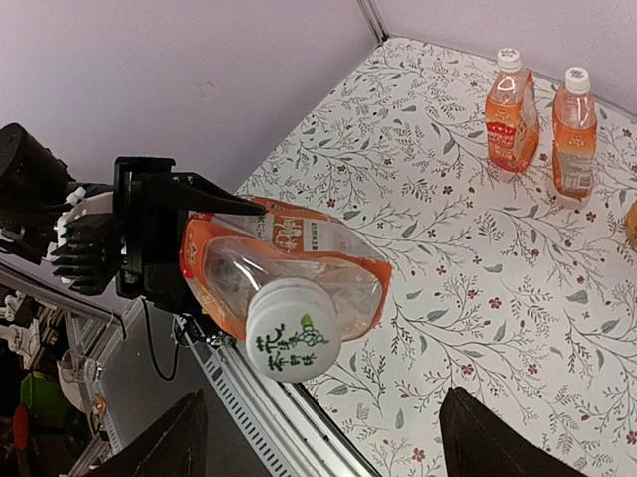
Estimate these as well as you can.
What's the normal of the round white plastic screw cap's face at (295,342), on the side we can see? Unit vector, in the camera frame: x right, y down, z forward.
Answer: x=0.14, y=0.15, z=-0.98
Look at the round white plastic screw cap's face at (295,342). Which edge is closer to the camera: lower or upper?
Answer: upper
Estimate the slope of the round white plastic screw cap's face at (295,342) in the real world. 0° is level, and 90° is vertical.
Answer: 49 degrees
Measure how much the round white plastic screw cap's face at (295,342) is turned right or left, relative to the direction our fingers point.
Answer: right by 9 degrees
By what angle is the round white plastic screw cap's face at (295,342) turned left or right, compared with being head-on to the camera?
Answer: right by 5 degrees
